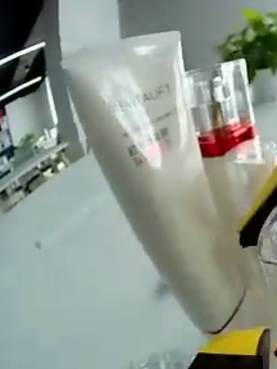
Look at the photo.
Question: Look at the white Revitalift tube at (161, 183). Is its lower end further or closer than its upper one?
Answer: Further

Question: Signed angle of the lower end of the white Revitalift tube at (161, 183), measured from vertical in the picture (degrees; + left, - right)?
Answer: -20

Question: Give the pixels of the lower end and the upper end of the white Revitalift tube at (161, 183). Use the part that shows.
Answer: (228, 325) and (124, 33)

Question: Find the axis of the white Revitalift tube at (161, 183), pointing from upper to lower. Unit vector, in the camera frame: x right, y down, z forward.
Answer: (0.38, 0.90, 0.20)

